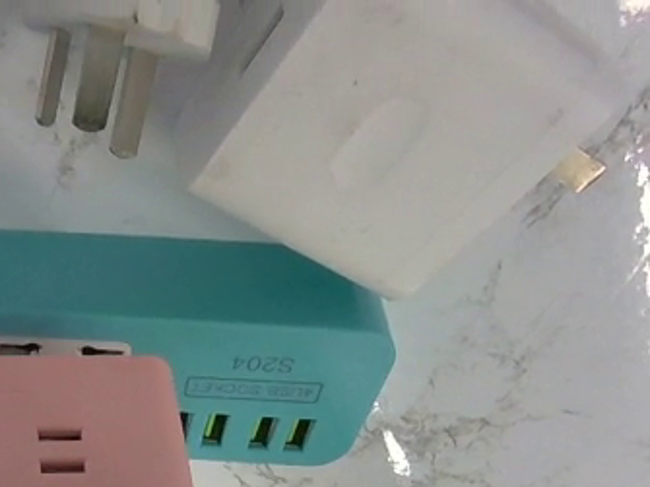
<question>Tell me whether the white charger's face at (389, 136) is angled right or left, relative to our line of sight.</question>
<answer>right</answer>
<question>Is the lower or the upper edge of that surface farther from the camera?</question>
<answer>the lower edge</answer>
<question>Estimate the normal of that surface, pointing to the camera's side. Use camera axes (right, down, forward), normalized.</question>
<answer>[0.18, 0.58, -0.80]</answer>
